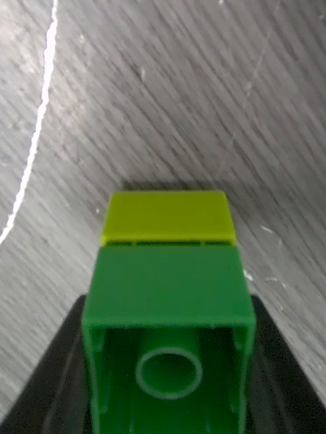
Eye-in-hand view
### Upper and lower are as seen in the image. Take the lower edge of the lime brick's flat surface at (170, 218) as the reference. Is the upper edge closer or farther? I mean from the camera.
Farther.

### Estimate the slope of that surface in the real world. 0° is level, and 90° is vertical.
84°.

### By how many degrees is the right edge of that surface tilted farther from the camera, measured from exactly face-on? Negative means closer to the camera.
-3

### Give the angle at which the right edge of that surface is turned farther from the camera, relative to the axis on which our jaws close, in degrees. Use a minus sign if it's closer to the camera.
-2

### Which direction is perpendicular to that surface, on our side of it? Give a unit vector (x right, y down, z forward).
[-0.04, -0.76, -0.65]

